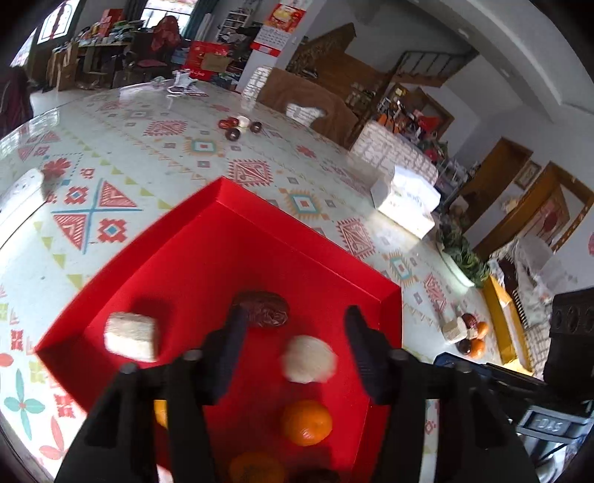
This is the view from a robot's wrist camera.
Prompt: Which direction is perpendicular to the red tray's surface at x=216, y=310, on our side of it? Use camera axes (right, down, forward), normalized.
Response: (0.44, -0.64, -0.63)

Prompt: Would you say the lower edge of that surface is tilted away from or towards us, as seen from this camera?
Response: towards us

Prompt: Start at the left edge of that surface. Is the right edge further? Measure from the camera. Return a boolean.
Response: true

